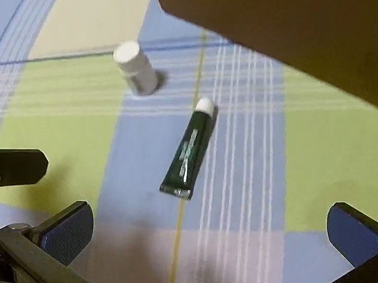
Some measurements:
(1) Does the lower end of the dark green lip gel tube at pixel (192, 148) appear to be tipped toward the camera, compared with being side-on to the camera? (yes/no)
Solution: Yes
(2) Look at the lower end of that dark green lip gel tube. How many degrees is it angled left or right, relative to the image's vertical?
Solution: 21° left
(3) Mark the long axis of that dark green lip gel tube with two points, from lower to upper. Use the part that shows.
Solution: (173, 196) and (210, 99)
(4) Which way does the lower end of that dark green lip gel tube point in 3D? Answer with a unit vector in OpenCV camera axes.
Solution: x=-0.35, y=0.89, z=-0.31
